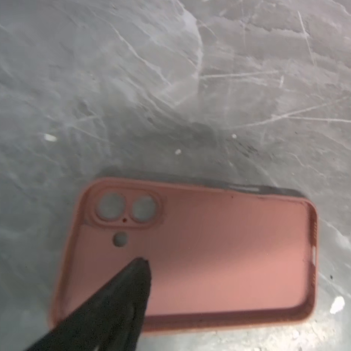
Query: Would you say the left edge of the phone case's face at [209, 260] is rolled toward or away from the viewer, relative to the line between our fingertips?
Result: toward
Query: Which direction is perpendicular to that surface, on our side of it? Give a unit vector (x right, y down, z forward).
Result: [0.00, -0.10, -1.00]
